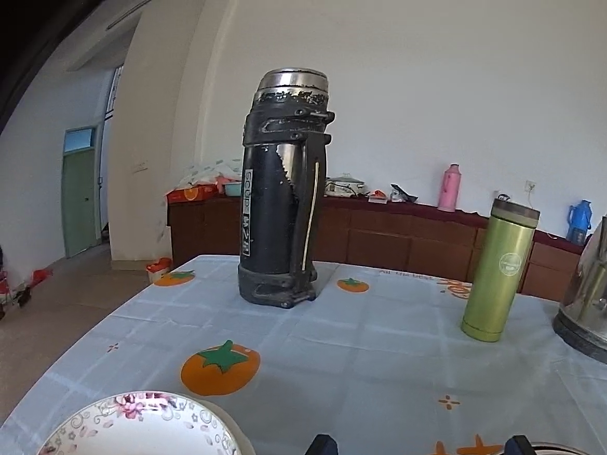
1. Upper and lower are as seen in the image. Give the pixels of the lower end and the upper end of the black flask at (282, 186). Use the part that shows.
(276, 309) and (304, 68)
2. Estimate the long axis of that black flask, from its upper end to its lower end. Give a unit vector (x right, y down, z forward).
[-0.06, 0.98, 0.16]
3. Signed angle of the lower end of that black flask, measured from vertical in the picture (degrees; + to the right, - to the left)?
-7
